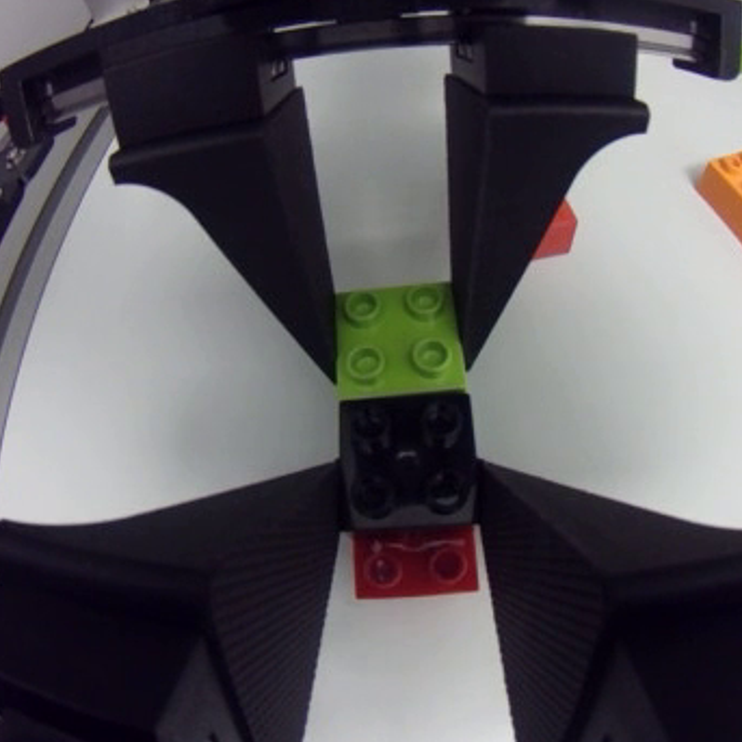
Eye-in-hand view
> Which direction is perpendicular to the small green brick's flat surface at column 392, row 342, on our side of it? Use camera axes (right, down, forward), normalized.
[-0.11, -0.41, -0.90]
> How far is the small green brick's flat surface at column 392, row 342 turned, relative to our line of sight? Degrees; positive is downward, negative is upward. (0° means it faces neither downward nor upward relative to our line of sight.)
-28
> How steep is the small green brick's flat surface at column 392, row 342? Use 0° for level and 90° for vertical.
2°
